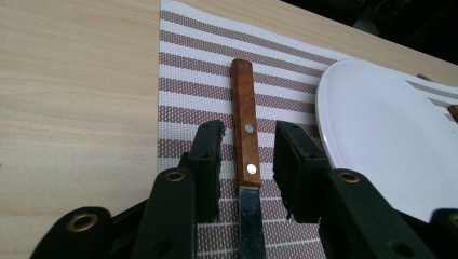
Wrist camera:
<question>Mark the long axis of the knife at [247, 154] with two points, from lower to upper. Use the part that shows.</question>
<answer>[252, 257] and [242, 59]</answer>
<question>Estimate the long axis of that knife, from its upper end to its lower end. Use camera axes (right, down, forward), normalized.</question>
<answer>x=0.01, y=0.88, z=-0.47</answer>
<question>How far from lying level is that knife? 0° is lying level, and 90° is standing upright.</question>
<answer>3°</answer>
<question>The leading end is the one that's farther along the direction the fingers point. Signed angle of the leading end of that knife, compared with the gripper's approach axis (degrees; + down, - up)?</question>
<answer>-45</answer>
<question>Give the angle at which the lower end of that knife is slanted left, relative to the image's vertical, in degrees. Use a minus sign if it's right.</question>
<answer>-3</answer>
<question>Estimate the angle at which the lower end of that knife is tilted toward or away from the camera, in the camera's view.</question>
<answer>toward by 26°</answer>
